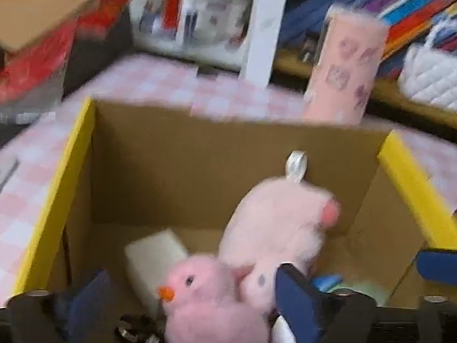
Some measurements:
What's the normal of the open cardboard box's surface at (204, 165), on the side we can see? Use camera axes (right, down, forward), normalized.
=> x=0.11, y=0.54, z=-0.84
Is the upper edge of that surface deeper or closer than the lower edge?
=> closer
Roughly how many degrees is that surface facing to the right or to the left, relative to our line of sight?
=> right by 4 degrees
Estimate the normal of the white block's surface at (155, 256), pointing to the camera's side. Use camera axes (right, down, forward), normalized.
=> x=0.15, y=-0.76, z=-0.63
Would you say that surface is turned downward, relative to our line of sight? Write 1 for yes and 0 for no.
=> 0
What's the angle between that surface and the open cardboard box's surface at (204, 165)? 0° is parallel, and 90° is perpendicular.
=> 82 degrees
